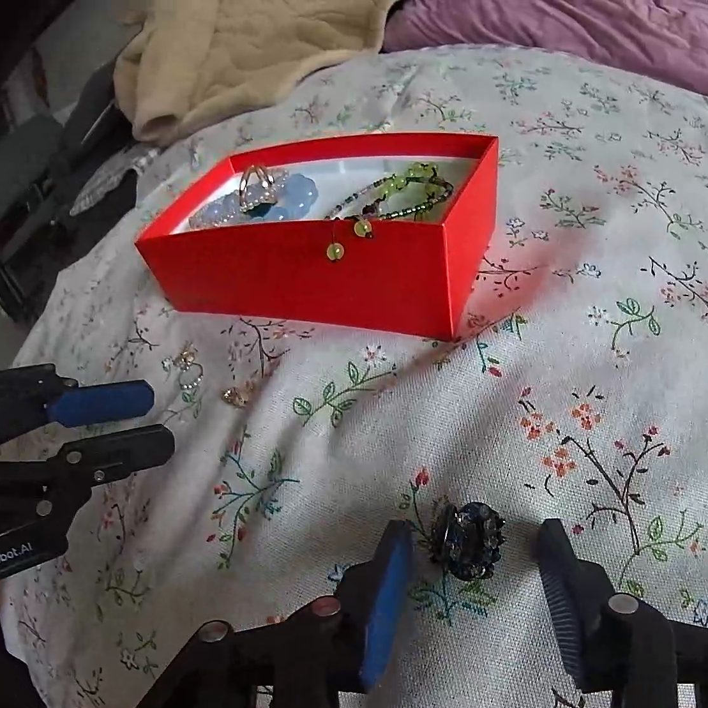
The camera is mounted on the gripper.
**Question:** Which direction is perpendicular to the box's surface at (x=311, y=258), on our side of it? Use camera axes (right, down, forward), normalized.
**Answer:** x=-0.39, y=0.75, z=-0.54

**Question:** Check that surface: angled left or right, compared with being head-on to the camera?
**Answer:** Left

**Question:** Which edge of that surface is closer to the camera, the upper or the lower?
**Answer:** Upper

